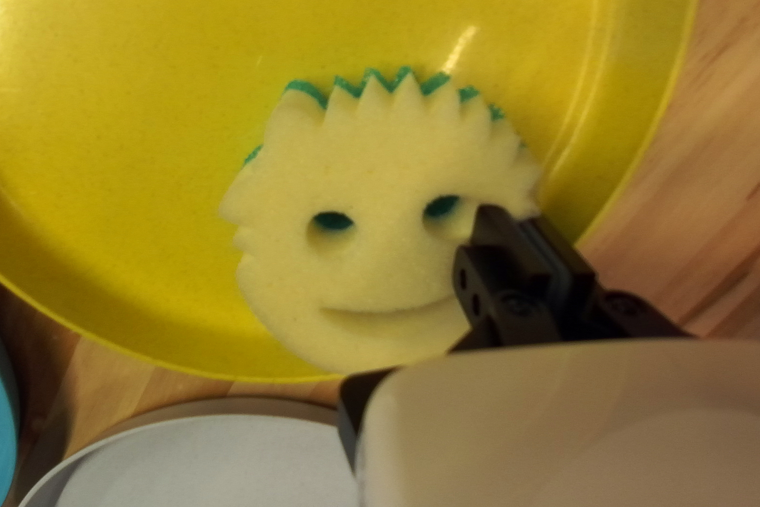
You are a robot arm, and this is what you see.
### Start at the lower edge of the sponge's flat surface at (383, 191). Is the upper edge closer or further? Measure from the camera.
closer

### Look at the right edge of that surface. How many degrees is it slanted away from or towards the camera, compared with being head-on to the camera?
5° away

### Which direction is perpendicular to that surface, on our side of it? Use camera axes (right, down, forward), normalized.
x=0.07, y=0.41, z=-0.91

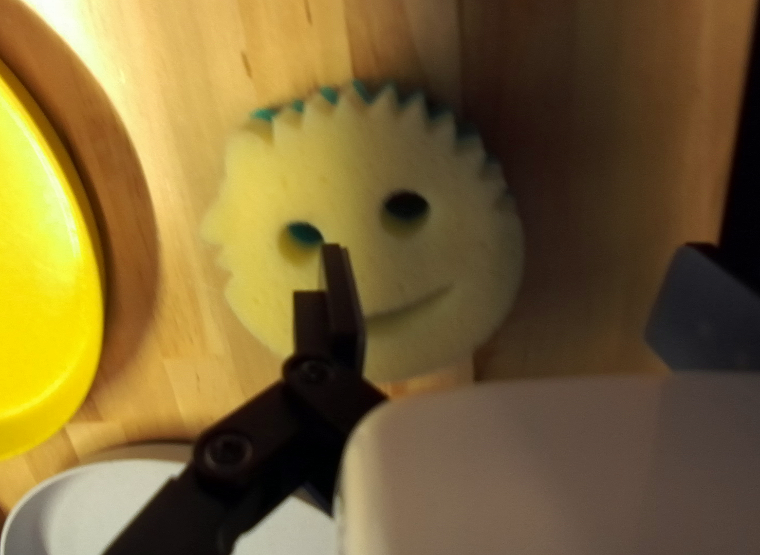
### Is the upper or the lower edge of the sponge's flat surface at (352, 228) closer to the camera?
upper

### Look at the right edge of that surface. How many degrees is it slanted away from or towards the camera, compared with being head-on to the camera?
3° towards

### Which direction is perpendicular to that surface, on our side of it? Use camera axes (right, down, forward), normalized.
x=0.00, y=0.45, z=-0.89

